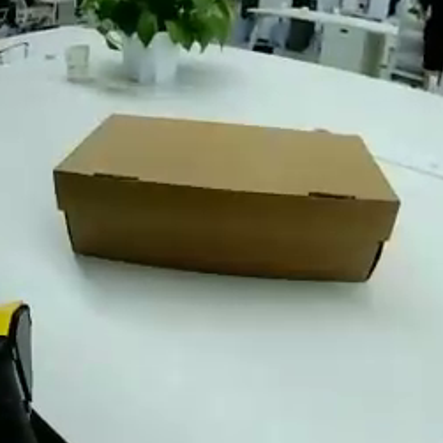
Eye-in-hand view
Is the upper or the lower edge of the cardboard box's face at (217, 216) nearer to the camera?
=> upper
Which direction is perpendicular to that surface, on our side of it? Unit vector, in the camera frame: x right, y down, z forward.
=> [-0.09, 0.61, -0.79]
